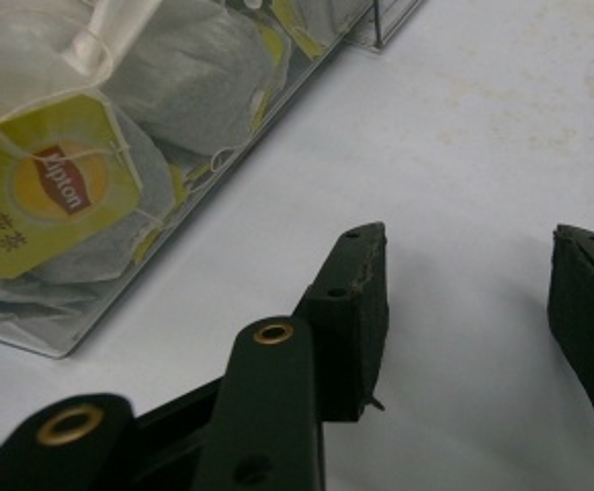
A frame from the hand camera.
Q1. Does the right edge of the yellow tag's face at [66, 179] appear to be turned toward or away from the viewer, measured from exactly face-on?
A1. Away from the viewer.

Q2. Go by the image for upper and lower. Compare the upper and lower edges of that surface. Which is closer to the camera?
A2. The upper edge.

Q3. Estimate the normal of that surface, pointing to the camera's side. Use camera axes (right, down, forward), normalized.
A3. [0.77, 0.40, -0.49]

